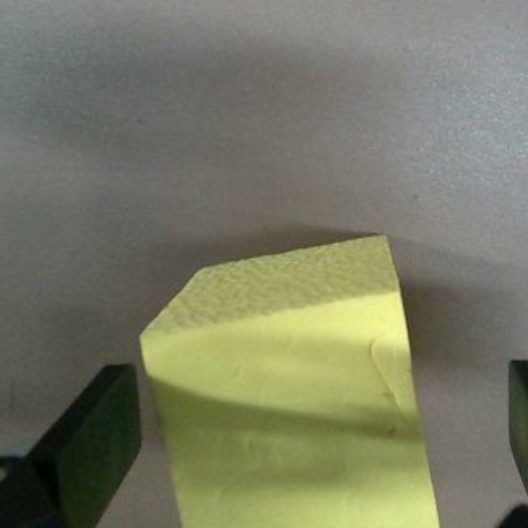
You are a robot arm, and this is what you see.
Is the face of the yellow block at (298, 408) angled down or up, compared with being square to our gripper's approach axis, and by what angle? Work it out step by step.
Normal (right, down, forward): [-0.15, 0.20, -0.97]
Fingers: [0.14, -0.30, 0.94]
Result: 6° up
